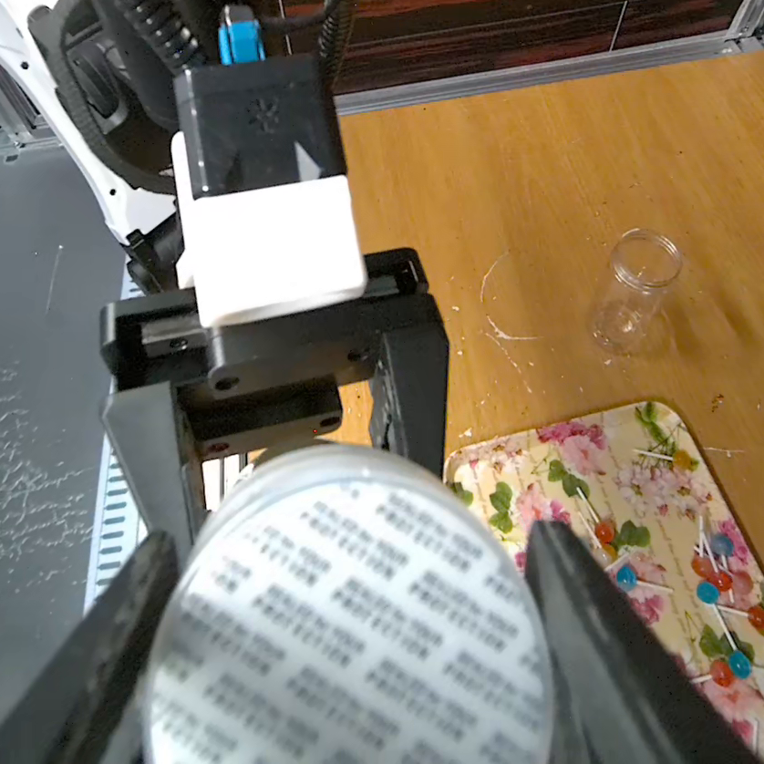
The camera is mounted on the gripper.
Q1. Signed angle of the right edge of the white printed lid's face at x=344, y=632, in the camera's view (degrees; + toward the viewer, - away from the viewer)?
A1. -4

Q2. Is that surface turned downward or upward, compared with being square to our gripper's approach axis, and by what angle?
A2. 42 degrees up

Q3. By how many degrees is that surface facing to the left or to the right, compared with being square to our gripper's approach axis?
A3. 4 degrees right

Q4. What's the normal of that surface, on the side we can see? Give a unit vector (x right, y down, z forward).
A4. x=0.12, y=-0.02, z=-0.99

